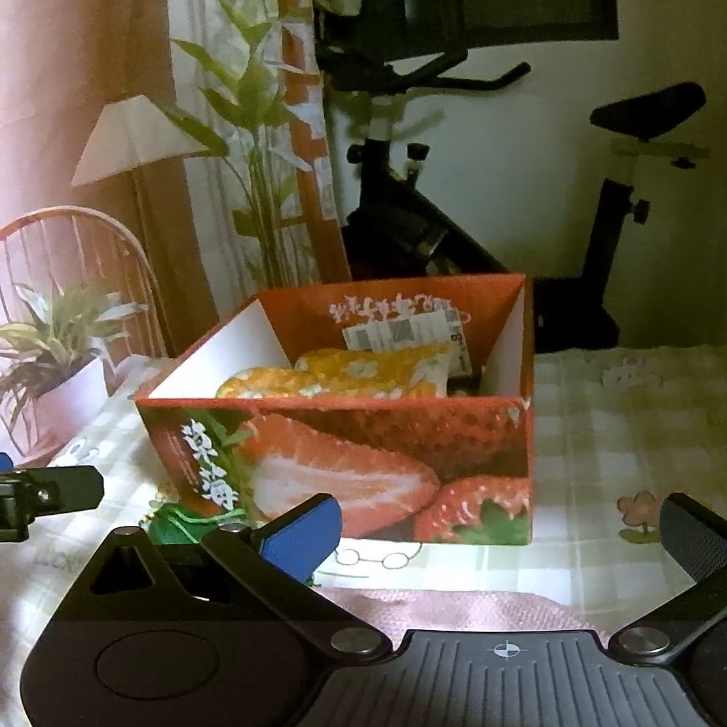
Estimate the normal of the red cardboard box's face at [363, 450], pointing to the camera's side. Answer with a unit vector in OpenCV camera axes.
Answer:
x=-0.30, y=0.48, z=-0.82
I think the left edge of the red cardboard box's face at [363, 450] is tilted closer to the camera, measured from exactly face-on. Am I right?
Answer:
no
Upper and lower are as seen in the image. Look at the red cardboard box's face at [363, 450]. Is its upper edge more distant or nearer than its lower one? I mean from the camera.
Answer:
nearer
